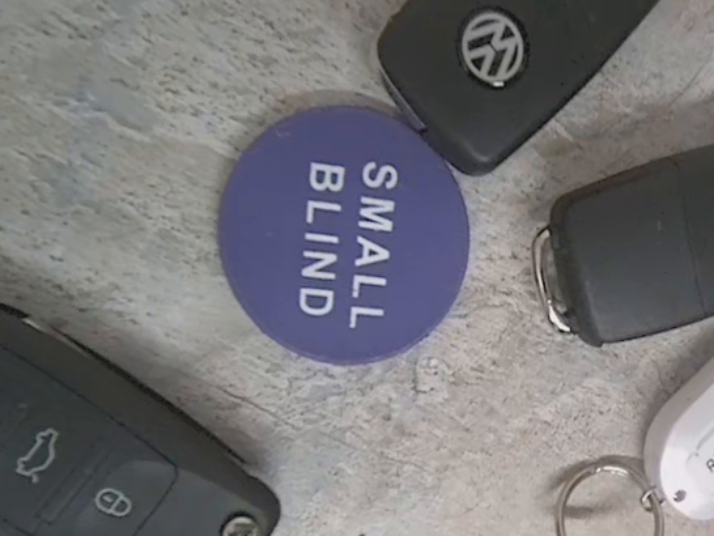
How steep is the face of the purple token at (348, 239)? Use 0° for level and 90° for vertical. 1°.
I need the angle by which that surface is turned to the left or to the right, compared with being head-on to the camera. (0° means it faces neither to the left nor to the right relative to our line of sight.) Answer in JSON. {"direction": "right", "degrees": 6}
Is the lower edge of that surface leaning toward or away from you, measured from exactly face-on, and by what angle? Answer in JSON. {"direction": "away", "degrees": 4}
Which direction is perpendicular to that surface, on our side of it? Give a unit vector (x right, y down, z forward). x=0.11, y=0.10, z=-0.99
